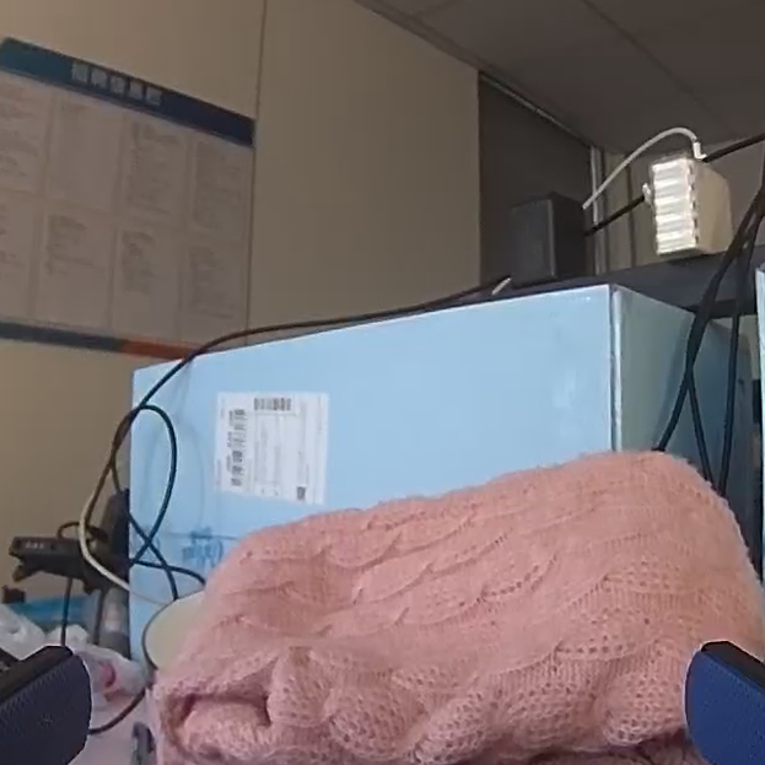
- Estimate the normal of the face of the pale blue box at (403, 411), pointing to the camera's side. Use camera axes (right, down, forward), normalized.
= [-0.72, -0.07, -0.69]
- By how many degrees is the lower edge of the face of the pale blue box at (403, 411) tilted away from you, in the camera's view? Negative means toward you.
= -4
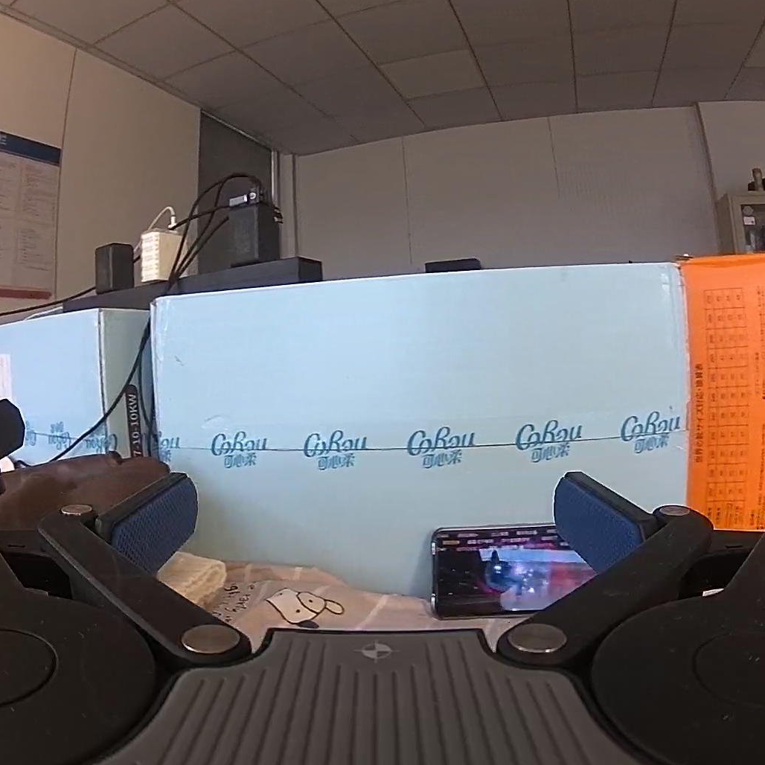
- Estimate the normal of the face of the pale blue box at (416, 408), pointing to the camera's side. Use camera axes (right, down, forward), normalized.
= [-0.16, 0.04, -0.99]
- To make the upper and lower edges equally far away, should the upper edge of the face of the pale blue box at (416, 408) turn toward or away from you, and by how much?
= Turn it 5° away from me.
